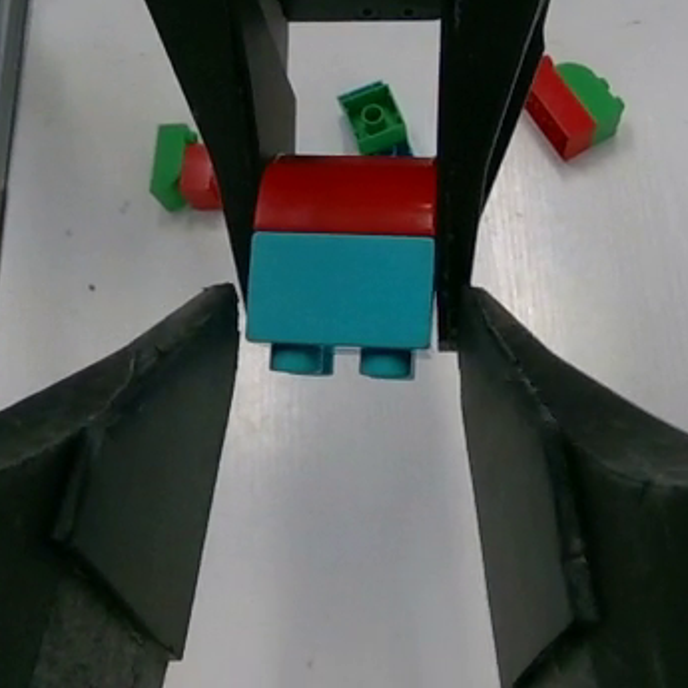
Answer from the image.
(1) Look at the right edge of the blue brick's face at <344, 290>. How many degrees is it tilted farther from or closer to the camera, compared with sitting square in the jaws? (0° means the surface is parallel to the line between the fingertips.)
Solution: 4° closer.
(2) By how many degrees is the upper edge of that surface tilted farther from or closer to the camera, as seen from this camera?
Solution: 13° farther.
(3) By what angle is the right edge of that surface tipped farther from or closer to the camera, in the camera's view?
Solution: 7° closer.
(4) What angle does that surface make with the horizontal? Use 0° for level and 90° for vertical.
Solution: 4°.
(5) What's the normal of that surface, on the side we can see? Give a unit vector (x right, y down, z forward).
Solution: x=-0.12, y=-0.16, z=-0.98
